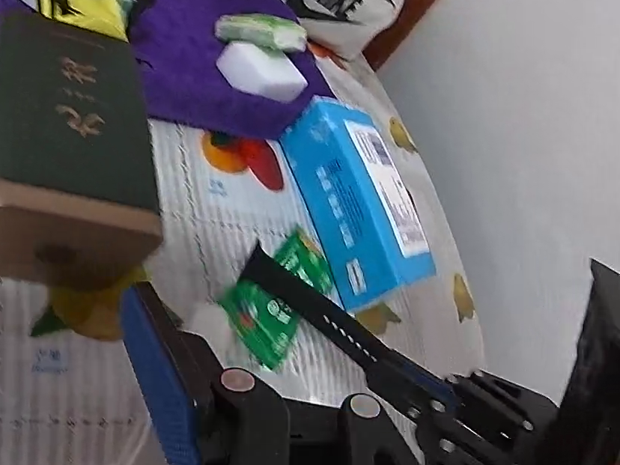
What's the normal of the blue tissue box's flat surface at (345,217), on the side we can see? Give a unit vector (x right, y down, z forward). (-0.63, 0.07, -0.77)
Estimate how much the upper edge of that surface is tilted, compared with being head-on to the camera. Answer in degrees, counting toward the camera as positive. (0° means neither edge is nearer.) 4
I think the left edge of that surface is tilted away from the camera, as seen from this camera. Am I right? Yes
